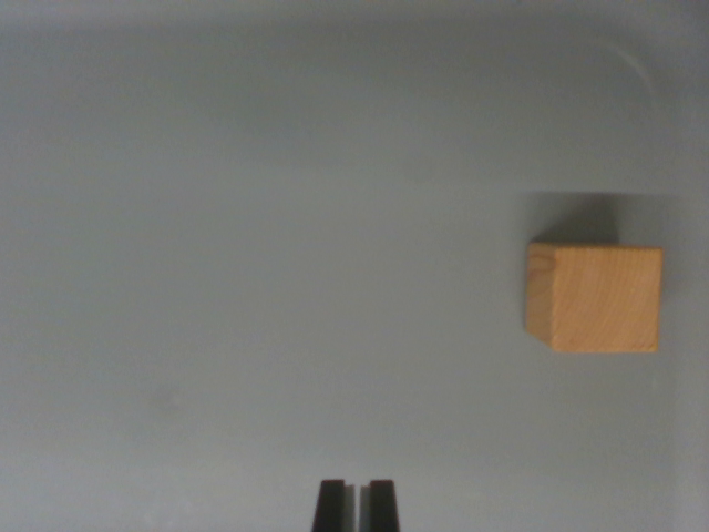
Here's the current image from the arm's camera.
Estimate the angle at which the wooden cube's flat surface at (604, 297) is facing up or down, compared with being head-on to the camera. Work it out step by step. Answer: Normal (right, down, forward): [0.00, 0.08, -1.00]
Result: 7° down
